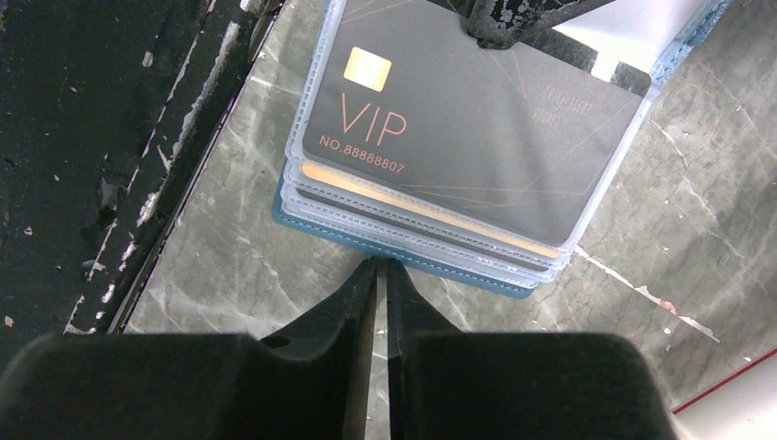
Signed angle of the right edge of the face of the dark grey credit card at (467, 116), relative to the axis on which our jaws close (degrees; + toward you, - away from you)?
-4
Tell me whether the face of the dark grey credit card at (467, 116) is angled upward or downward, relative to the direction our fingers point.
upward
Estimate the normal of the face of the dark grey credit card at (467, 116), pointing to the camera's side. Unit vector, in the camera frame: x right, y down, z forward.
(0.05, 0.33, -0.94)
